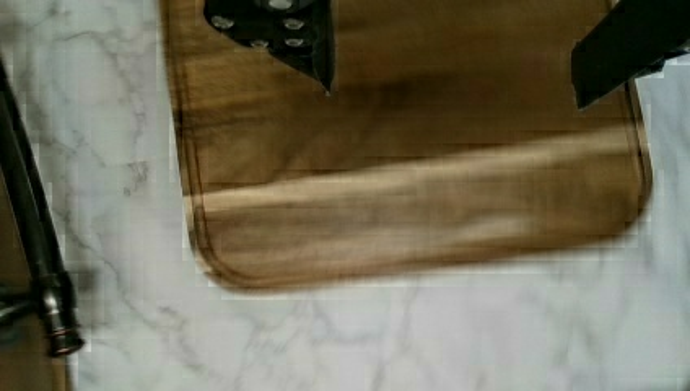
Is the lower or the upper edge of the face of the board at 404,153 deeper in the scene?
Upper
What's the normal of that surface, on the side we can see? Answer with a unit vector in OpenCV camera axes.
x=-0.02, y=-0.07, z=-1.00
